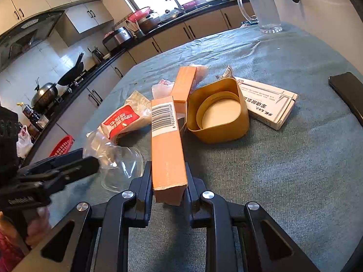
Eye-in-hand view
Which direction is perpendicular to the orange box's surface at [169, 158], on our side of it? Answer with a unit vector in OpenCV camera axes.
(-0.12, -0.67, -0.73)
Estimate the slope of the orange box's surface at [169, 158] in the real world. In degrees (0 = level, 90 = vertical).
16 degrees
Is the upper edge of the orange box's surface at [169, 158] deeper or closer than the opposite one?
deeper
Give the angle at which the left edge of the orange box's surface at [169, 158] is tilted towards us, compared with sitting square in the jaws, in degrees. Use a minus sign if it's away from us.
-12
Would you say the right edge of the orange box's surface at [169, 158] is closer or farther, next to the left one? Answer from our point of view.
closer
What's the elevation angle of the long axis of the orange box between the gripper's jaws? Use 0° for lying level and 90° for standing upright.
3 degrees
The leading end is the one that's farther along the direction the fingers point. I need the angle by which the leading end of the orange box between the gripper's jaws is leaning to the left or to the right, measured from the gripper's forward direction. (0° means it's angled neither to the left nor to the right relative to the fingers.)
3 degrees left
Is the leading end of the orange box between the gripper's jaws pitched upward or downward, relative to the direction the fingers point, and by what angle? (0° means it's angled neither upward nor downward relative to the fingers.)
29 degrees up
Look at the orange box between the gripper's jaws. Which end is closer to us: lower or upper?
lower
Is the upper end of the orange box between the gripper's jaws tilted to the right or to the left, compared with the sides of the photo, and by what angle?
4 degrees left
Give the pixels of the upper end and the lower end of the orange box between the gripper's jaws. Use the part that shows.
[163, 96] and [170, 205]
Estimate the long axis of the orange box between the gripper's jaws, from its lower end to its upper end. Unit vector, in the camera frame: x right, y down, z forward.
(-0.12, -0.73, 0.67)
